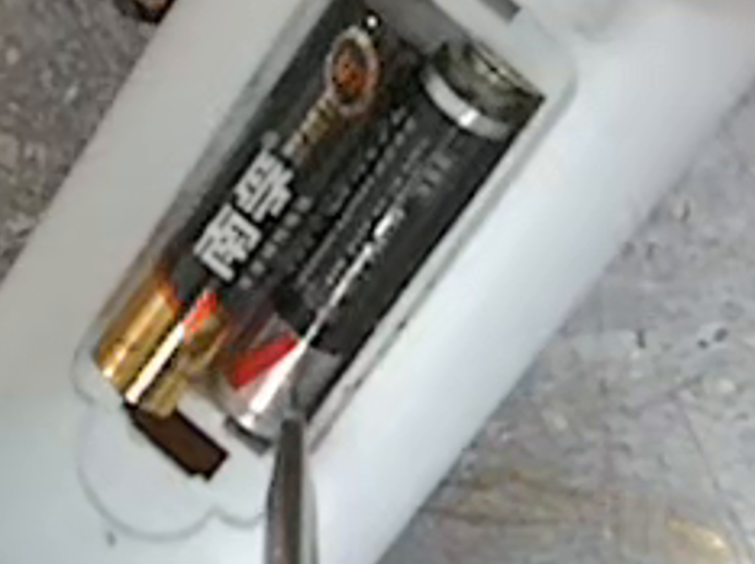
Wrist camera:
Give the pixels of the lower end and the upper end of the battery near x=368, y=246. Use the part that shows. x=237, y=425 and x=499, y=64
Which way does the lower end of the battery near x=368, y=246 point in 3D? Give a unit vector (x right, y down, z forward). [-0.57, 0.72, 0.40]
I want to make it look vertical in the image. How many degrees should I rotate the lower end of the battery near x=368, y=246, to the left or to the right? Turn it 36° right.
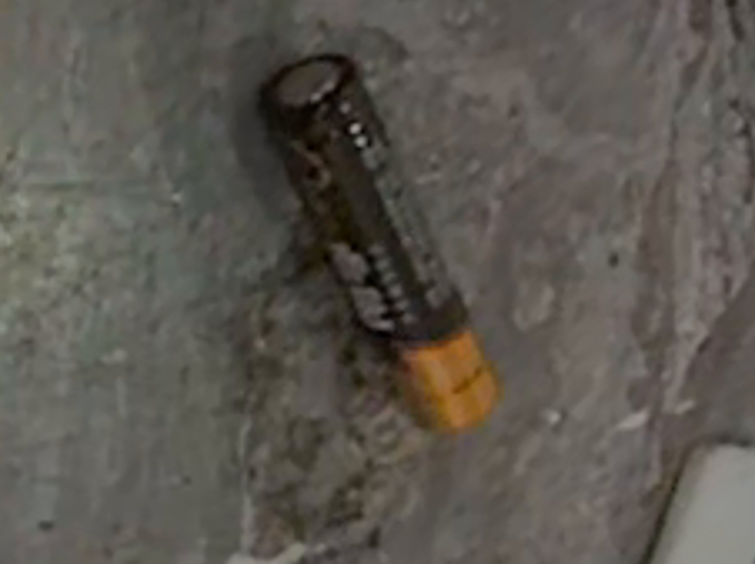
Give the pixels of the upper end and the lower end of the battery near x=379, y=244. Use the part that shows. x=294, y=62 and x=466, y=429
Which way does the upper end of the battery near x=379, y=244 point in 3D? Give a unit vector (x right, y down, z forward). [-0.35, -0.72, -0.60]
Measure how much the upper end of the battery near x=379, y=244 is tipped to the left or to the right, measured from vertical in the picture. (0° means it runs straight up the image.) 25° left.
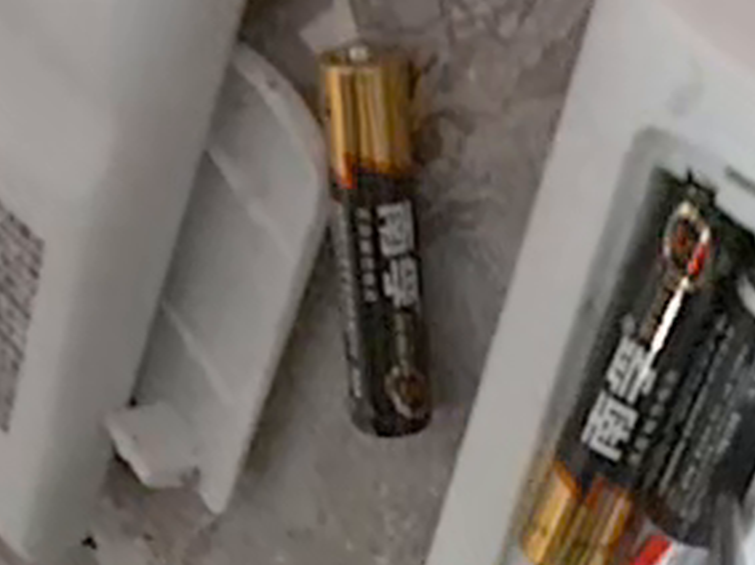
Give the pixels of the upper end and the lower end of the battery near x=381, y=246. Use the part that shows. x=362, y=46 and x=398, y=436
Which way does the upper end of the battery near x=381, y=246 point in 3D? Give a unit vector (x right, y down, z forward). [-0.07, -0.95, -0.31]
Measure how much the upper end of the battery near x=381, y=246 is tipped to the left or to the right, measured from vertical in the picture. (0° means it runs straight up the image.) 5° left.
